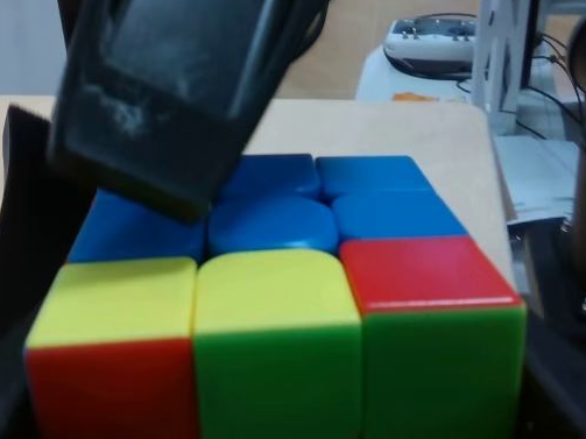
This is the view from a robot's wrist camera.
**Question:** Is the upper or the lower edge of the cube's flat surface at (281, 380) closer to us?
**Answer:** The upper edge.

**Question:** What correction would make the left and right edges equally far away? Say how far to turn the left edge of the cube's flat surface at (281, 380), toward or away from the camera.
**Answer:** Turn it away from the camera by 7°.

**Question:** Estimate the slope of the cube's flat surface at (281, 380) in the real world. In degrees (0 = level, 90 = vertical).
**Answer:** 72°.

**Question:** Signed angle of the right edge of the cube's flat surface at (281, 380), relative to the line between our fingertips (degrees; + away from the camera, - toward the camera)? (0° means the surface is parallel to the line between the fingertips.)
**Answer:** 3

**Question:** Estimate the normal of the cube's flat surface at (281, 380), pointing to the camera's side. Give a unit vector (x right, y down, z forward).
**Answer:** x=0.12, y=0.33, z=-0.94

